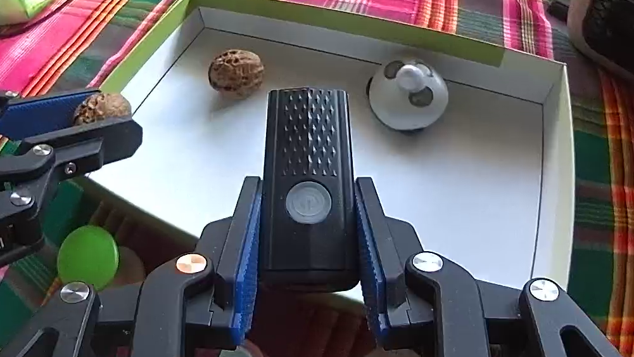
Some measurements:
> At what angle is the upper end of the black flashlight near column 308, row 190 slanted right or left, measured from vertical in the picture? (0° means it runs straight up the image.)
0 degrees.
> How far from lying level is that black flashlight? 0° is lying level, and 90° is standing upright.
3 degrees.
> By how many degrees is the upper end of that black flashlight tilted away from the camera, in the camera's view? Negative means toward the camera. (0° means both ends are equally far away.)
26
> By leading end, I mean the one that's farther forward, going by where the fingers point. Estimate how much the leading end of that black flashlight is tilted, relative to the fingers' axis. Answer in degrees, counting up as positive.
37
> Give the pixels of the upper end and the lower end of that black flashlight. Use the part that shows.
column 308, row 87 and column 309, row 291
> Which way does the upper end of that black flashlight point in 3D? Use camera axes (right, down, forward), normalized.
x=-0.02, y=-0.90, z=0.43
